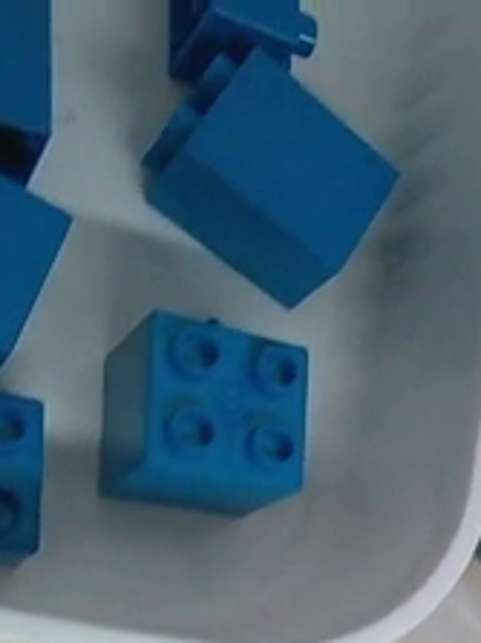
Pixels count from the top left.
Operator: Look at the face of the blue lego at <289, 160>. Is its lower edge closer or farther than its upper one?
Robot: closer
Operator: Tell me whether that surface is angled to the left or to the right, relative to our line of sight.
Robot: right
